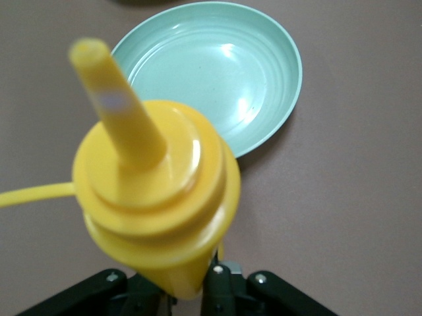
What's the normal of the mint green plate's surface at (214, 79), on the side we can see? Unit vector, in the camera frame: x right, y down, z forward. x=-0.13, y=-0.38, z=-0.91
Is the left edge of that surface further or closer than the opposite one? Further
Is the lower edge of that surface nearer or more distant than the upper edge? Nearer
